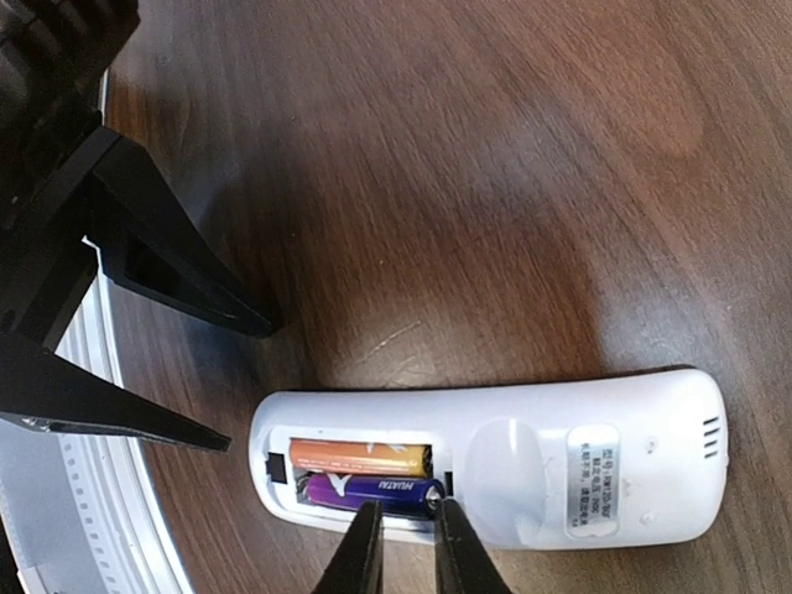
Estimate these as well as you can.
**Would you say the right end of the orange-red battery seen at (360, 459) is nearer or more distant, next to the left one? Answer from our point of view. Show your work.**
Ends: right (431, 461); left (289, 453)
Axis, left to right (right, down, forward): [0.91, -0.12, -0.40]
Result: Nearer

